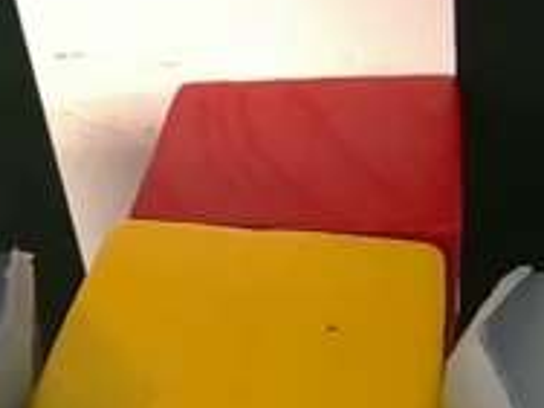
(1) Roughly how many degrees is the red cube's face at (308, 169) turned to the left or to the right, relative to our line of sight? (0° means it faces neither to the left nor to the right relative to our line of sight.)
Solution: to the left by 2°
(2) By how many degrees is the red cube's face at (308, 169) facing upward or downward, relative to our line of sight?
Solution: upward by 61°
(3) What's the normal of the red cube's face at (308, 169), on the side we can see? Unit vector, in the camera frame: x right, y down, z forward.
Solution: x=-0.03, y=-0.86, z=-0.51
